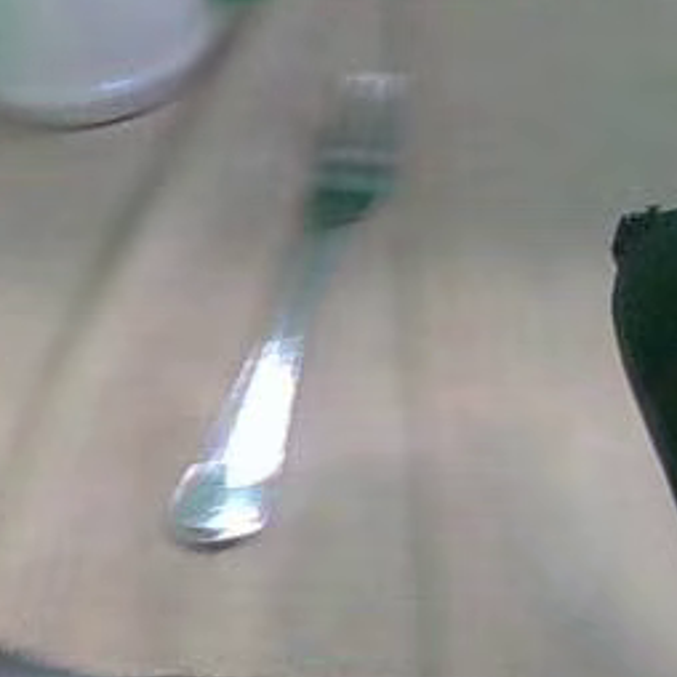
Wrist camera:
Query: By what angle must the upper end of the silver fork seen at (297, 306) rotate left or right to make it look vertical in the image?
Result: turn it left by 20°
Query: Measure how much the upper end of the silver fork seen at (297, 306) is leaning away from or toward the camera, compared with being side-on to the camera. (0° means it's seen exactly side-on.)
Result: away by 45°
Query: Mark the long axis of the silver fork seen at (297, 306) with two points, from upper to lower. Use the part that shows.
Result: (385, 71) and (205, 552)
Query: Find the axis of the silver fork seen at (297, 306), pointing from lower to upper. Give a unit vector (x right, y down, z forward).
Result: x=0.24, y=-0.71, z=0.66
